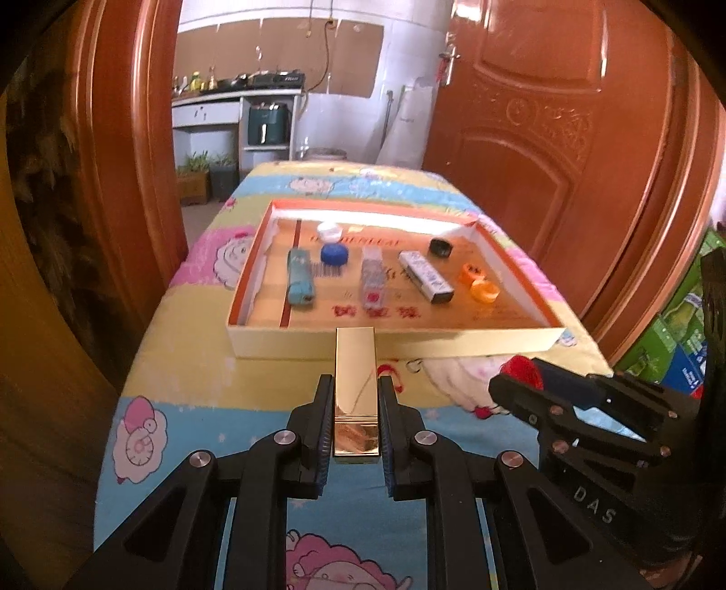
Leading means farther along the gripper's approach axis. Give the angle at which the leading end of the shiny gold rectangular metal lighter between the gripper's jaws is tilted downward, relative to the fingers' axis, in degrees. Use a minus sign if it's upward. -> -36
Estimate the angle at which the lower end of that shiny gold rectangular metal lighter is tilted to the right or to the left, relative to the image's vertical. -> To the right by 1 deg.
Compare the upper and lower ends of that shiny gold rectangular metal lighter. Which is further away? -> The upper end.
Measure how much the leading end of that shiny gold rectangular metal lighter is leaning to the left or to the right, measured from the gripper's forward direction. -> To the left by 1 deg.
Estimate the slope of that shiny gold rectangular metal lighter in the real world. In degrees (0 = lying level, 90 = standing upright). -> 9 deg.
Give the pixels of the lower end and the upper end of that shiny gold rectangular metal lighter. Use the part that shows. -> (357,462) and (355,327)
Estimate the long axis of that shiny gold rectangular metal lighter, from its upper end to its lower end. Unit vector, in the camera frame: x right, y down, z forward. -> [0.03, 0.75, -0.66]
